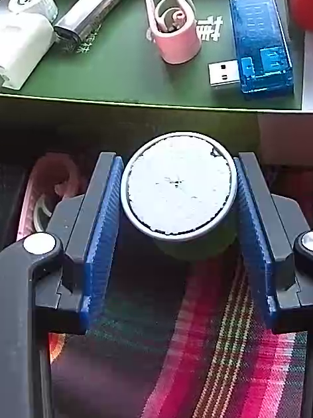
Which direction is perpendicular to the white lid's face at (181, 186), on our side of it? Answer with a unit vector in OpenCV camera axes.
x=-0.14, y=-0.42, z=-0.90

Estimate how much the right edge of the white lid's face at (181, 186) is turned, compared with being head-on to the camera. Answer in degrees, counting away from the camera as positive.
-6

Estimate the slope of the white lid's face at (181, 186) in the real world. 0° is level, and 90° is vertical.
8 degrees

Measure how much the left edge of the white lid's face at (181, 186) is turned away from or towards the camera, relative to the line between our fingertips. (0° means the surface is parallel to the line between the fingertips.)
away by 7 degrees

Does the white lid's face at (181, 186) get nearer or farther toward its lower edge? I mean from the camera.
nearer

